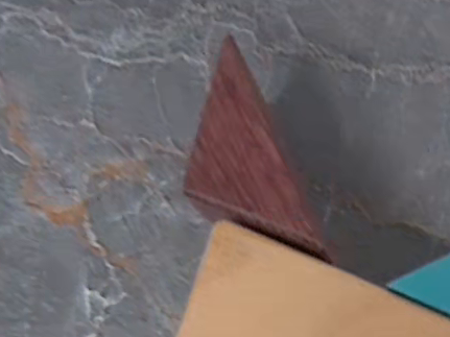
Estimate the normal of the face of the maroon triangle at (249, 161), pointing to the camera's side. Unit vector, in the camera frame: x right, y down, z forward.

x=-0.27, y=-0.33, z=-0.91

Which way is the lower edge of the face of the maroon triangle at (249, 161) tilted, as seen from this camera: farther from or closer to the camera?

closer to the camera

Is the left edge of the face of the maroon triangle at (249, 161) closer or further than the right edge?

further

